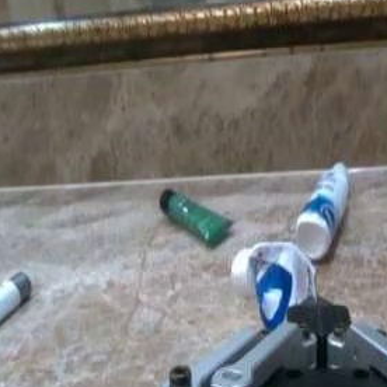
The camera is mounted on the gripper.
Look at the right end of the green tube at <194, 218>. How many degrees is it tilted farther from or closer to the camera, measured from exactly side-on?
Closer to the camera by 42°.

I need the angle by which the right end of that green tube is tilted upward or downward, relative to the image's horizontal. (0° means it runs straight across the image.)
Downward by 32°.

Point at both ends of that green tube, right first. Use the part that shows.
<227, 238> and <160, 197>

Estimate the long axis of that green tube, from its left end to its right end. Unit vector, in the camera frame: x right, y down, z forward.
[0.67, 0.30, -0.68]

